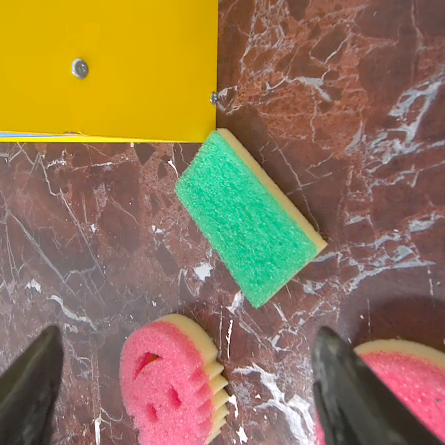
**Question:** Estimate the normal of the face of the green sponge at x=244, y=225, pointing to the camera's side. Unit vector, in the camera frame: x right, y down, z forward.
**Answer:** (-0.58, 0.15, -0.80)

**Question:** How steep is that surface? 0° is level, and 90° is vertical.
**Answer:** 1°

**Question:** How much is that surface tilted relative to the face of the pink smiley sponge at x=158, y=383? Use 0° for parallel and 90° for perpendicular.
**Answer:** 1°

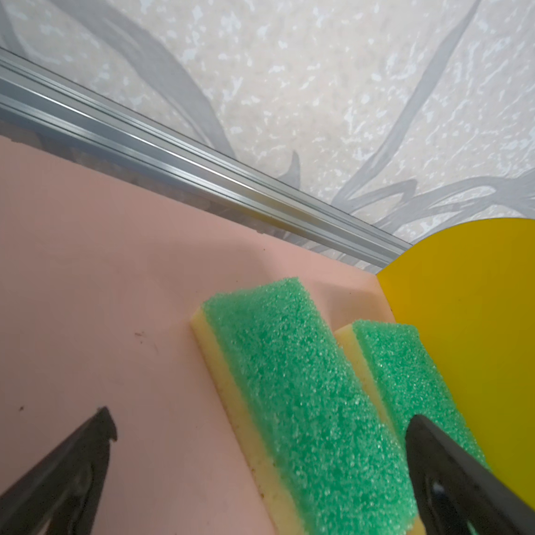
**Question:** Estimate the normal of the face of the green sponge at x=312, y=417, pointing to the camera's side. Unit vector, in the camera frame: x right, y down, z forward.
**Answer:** (0.54, -0.57, -0.62)

